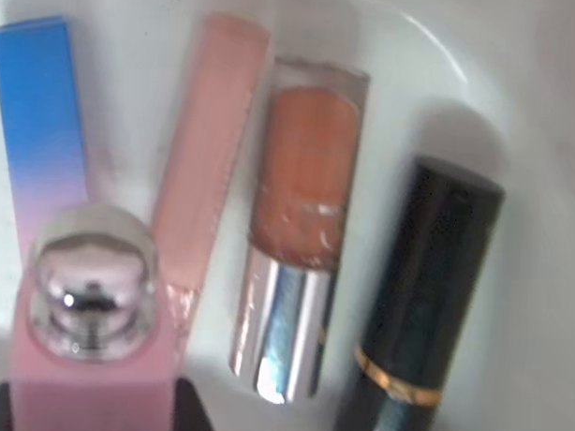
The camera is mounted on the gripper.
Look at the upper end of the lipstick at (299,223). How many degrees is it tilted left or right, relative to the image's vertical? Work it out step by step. Ends: upper (325,64); lower (270,401)
Result: 9 degrees right
